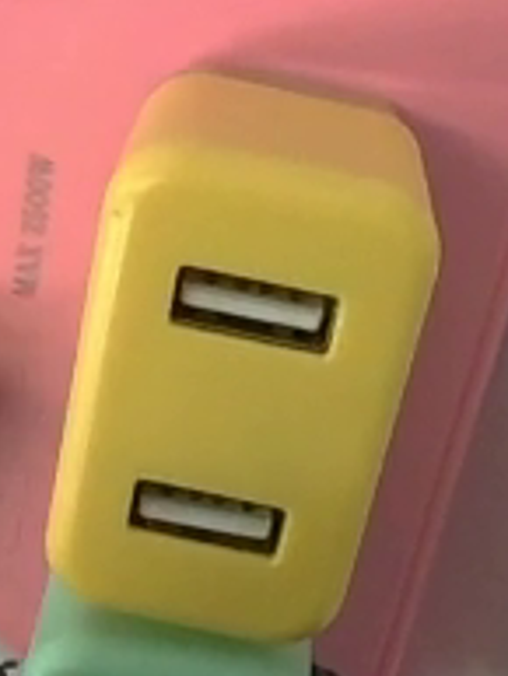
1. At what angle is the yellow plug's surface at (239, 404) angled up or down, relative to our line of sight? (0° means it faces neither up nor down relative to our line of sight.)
down by 17 deg
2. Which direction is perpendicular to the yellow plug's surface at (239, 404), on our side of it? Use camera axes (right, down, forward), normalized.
(-0.02, 0.25, -0.97)
